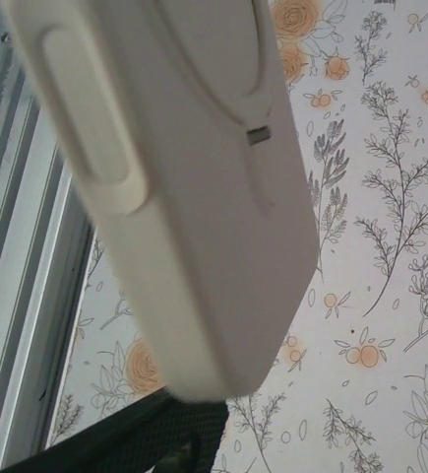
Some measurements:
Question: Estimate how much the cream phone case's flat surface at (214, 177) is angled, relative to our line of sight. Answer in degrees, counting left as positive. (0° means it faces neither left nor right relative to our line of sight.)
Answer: -61

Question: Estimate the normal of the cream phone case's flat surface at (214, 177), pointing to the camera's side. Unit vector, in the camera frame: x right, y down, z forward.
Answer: [0.86, -0.10, -0.49]

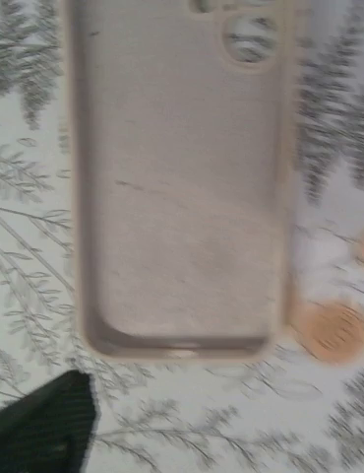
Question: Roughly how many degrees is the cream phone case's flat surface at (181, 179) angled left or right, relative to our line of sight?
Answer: left by 7°

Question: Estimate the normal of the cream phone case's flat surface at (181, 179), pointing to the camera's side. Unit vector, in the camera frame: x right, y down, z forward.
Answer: [-0.12, 0.24, -0.96]

